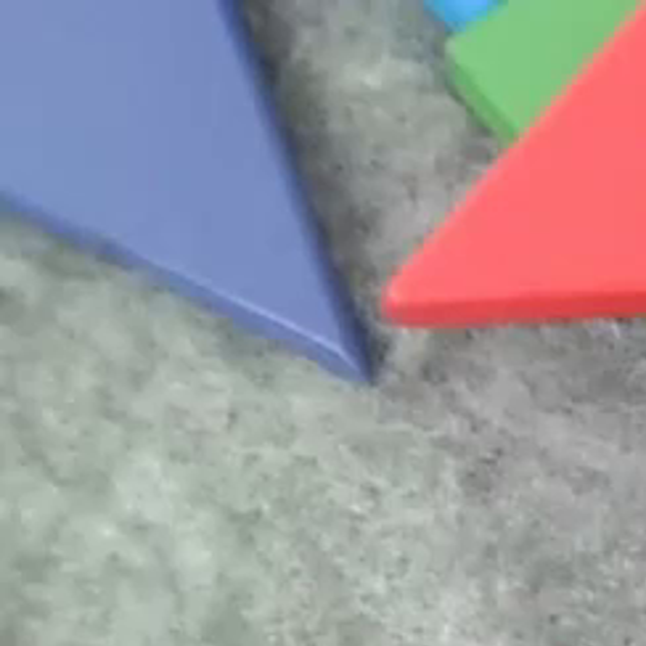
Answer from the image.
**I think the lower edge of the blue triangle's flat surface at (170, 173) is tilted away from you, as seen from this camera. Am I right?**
No.

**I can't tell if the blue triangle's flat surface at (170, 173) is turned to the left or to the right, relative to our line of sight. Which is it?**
Left.

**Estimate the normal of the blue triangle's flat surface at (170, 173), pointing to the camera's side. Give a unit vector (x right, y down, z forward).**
(-0.20, -0.27, -0.94)

